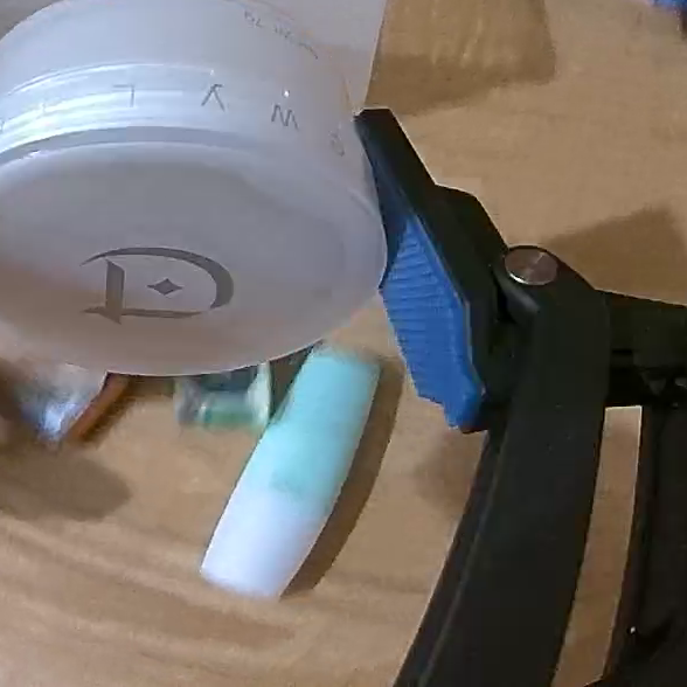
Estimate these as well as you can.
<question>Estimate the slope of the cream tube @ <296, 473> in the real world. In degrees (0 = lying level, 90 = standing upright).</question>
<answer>3°</answer>
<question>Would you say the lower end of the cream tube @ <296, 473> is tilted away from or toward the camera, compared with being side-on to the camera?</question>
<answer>Toward the camera</answer>
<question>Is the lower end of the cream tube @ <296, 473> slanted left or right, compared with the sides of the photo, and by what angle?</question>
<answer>25° left</answer>
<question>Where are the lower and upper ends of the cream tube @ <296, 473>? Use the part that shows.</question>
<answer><235, 592> and <350, 349></answer>
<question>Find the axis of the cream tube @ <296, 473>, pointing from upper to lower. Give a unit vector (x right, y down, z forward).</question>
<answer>[-0.31, 0.88, -0.37]</answer>
